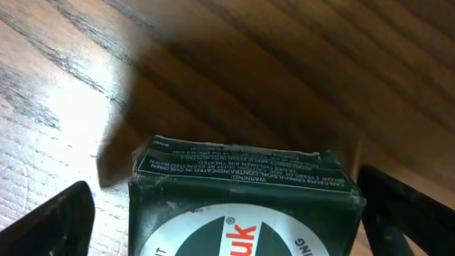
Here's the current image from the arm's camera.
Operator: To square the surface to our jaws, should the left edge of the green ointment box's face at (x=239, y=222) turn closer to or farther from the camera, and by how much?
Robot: 0°.
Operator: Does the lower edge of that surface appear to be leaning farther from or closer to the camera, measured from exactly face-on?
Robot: Farther.
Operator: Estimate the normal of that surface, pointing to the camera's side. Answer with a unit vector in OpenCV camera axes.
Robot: (0.03, 0.35, -0.94)
